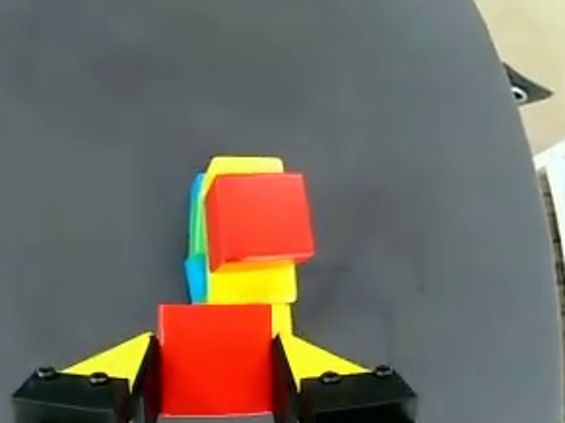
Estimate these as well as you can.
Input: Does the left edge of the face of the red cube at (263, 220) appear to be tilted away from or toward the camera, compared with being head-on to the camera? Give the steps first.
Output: Normal (right, down, forward): (0.27, -0.26, -0.93)
Result: Toward the camera
